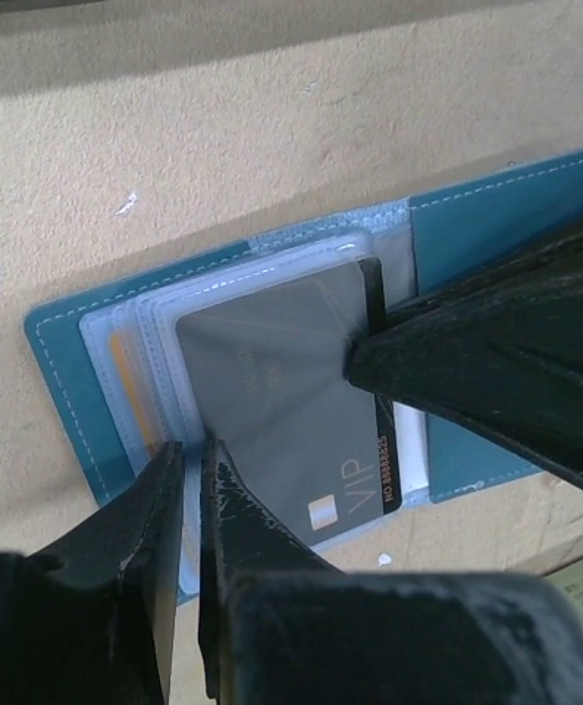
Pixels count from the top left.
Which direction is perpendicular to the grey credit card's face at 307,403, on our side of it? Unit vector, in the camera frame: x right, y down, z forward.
(0.39, 0.33, -0.86)
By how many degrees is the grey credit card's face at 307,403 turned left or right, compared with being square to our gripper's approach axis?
Right by 18°
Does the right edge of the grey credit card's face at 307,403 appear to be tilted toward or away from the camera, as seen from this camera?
Away
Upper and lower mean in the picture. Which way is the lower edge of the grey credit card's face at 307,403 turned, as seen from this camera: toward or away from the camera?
Away
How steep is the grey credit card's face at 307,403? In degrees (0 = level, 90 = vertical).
3°
